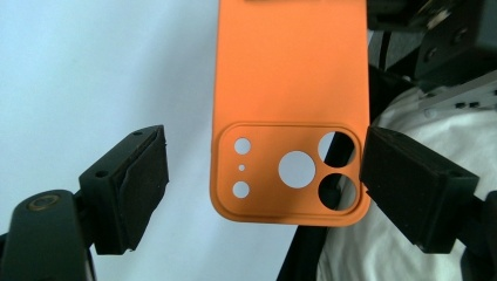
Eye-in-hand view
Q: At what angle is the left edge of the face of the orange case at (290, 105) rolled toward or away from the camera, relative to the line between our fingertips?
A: Away by 5 degrees.
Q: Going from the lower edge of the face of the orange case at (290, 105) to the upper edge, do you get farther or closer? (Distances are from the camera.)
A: Farther.
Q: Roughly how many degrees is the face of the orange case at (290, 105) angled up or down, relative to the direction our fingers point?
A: Up by 24 degrees.
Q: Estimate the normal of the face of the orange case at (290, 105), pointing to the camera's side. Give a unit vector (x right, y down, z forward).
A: [-0.08, -0.11, -0.99]
